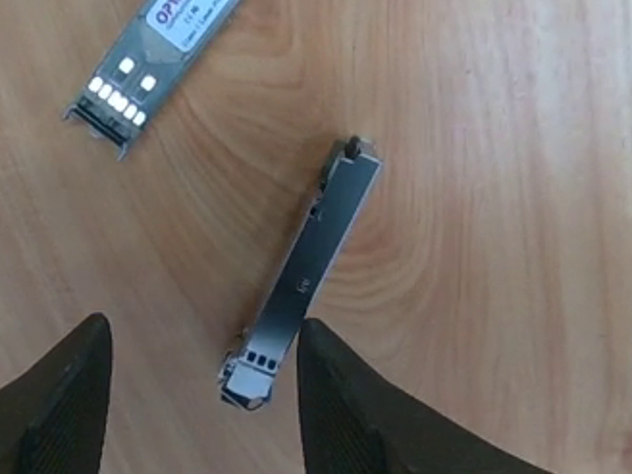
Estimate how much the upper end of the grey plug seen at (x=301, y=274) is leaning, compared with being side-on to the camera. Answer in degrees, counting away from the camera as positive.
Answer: -22
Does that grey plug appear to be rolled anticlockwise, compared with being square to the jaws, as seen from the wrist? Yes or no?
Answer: No
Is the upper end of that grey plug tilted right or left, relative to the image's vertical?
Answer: Right
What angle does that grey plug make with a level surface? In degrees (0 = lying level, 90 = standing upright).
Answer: 1 degree
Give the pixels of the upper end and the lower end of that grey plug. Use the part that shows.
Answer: (x=367, y=142) and (x=234, y=405)
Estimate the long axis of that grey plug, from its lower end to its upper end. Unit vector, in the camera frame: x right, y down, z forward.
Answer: x=0.42, y=-0.85, z=-0.31
